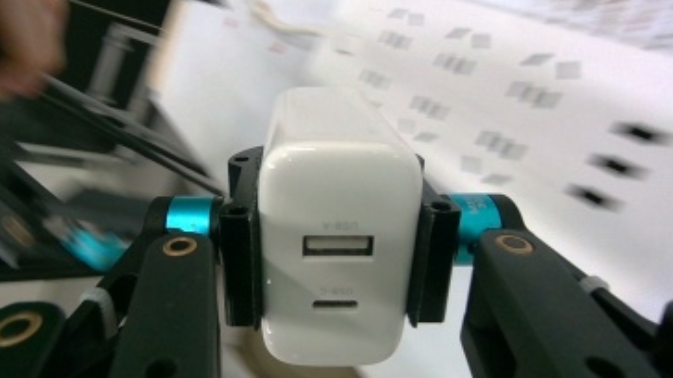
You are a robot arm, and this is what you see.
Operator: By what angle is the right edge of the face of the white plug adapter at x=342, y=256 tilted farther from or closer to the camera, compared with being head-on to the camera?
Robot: 8° farther
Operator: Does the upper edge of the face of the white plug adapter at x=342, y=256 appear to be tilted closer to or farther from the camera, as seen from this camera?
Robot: Closer
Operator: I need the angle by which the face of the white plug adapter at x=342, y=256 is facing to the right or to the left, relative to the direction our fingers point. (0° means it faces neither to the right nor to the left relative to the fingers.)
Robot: 2° left
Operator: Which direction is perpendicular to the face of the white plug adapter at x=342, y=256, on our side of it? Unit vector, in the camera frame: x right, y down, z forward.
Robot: [0.11, 0.38, -0.92]
